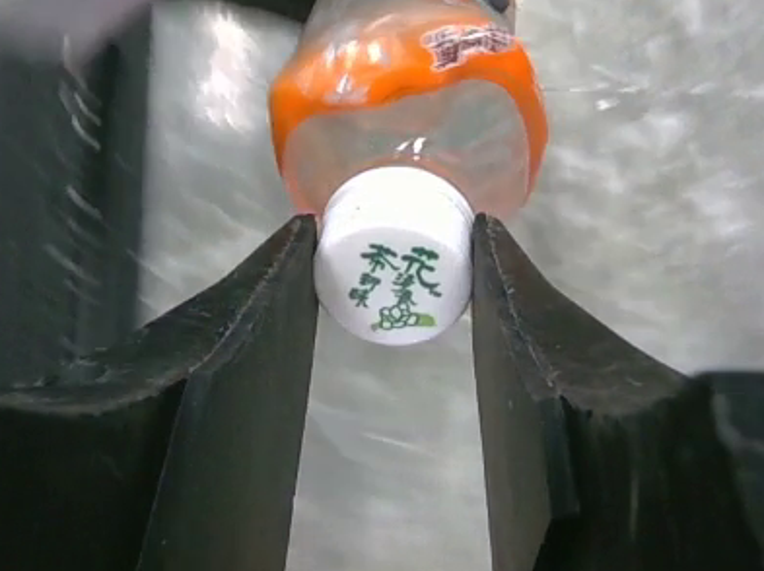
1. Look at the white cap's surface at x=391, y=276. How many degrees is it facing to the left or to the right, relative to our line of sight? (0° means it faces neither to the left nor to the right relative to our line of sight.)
3 degrees to the left
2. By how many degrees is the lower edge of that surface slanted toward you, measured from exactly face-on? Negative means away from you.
-31
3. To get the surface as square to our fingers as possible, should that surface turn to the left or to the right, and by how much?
0 degrees
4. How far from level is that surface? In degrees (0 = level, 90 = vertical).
26 degrees
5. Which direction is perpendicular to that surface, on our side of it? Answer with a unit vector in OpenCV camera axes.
[-0.05, 0.53, -0.85]
